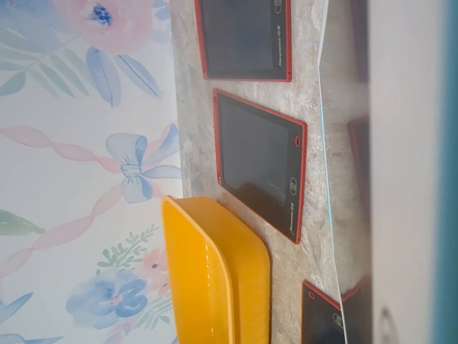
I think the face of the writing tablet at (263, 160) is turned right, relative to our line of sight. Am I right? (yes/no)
no
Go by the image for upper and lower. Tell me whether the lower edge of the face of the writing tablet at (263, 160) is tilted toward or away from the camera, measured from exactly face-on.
away
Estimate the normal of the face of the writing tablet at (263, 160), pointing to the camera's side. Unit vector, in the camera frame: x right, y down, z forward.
x=-0.91, y=0.15, z=-0.39
